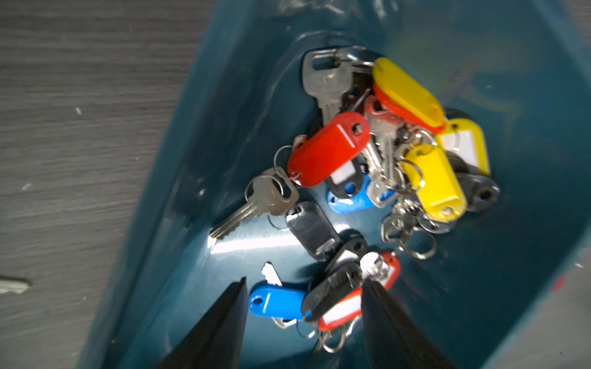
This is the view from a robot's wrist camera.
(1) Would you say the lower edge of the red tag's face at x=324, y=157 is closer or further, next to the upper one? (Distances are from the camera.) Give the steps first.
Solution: Normal (right, down, forward): (-0.10, 0.40, -0.91)
Result: Further.
